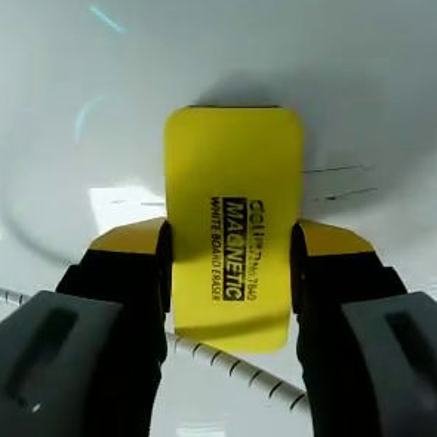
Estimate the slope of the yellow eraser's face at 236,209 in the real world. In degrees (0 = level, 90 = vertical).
5°
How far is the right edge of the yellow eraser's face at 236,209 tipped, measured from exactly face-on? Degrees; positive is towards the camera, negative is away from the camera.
0
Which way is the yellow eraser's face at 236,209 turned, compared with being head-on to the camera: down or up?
down
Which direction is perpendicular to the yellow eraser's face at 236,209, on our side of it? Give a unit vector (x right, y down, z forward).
x=-0.06, y=0.31, z=-0.95
